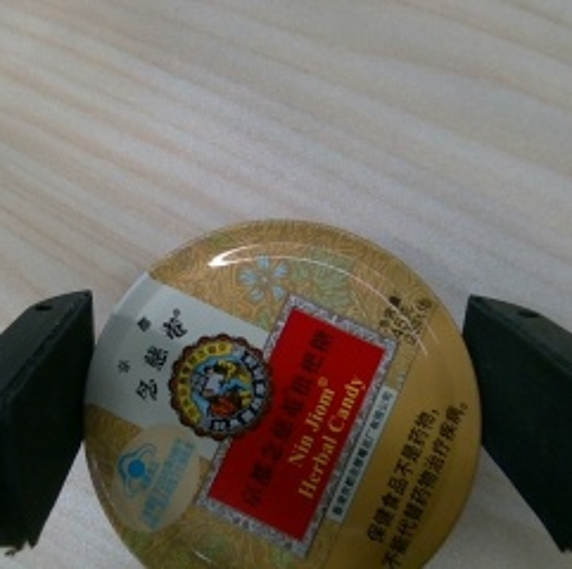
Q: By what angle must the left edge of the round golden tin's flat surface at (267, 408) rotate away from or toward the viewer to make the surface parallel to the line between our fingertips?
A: Turn it 3° toward the viewer
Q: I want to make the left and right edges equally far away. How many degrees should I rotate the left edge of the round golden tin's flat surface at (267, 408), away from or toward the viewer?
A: Turn it 2° away from the viewer
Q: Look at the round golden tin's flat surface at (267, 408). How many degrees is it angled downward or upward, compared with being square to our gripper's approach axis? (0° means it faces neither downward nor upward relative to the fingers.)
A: 22° upward
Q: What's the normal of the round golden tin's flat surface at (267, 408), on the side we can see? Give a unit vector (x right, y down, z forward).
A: x=0.07, y=-0.06, z=-1.00
